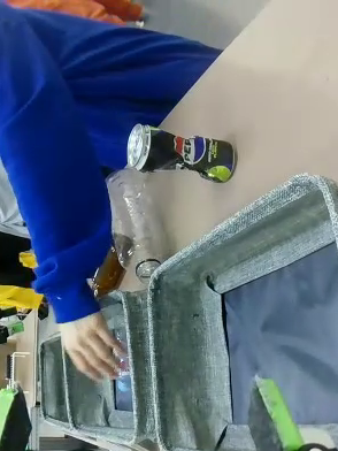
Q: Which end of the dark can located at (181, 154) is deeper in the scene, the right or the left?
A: Right.
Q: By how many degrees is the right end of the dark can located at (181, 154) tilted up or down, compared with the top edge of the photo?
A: 9 deg down.
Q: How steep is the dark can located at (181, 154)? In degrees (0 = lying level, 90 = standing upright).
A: 85 deg.
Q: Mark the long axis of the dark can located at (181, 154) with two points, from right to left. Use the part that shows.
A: (235, 163) and (127, 145)
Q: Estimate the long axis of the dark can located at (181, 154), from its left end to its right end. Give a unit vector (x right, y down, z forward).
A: [0.91, 0.08, 0.41]
